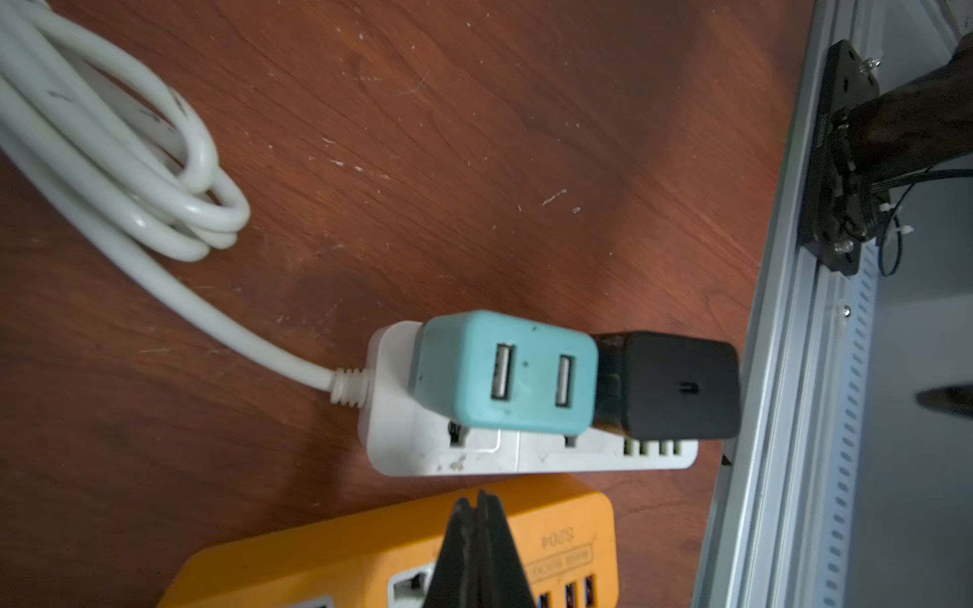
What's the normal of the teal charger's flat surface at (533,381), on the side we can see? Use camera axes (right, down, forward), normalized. (0.35, -0.10, -0.93)
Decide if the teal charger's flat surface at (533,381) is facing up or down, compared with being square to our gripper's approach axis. Up
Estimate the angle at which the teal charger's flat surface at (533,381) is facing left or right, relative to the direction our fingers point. Right by 23 degrees
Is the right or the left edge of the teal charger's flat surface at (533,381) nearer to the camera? The left edge
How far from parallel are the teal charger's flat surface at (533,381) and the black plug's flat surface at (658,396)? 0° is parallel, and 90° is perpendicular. 2 degrees
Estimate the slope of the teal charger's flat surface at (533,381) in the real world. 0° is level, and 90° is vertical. 4 degrees
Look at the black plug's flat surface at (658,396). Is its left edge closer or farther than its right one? Closer
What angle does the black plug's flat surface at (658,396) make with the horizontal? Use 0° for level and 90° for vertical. 1 degree
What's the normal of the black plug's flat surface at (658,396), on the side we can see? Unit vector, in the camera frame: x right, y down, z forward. (0.38, -0.09, -0.92)
